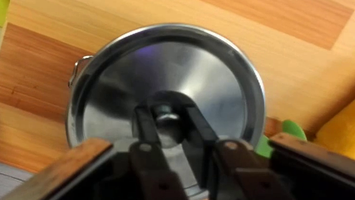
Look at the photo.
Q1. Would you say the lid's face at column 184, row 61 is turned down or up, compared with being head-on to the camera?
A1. down

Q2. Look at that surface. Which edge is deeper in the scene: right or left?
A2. right

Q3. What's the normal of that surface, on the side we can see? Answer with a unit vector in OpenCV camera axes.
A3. x=0.19, y=0.31, z=-0.93

